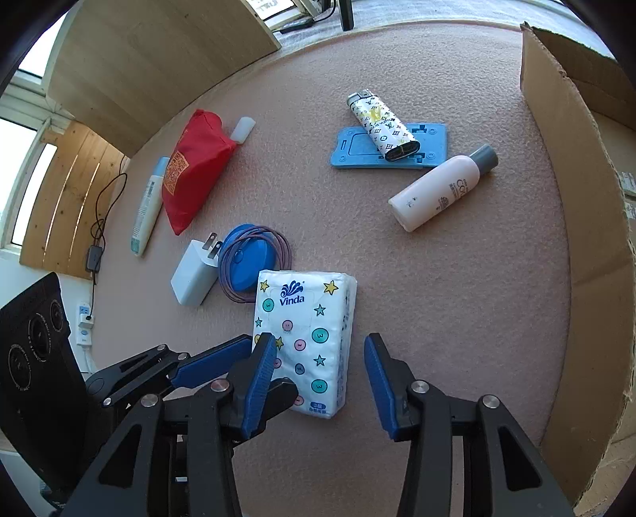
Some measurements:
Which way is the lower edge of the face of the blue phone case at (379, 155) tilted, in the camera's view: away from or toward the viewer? toward the viewer
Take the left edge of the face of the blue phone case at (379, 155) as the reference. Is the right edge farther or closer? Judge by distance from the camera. closer
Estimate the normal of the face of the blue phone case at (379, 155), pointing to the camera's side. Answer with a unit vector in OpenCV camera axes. (-0.50, -0.25, -0.83)
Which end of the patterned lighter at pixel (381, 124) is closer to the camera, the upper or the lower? the lower end
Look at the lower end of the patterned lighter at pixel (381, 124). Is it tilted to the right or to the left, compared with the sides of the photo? to the right
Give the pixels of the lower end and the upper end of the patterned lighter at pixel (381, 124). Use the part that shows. (406, 159) and (355, 91)
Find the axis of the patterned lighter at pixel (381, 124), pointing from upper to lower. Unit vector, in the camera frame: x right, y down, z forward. (0.19, 0.86, -0.47)
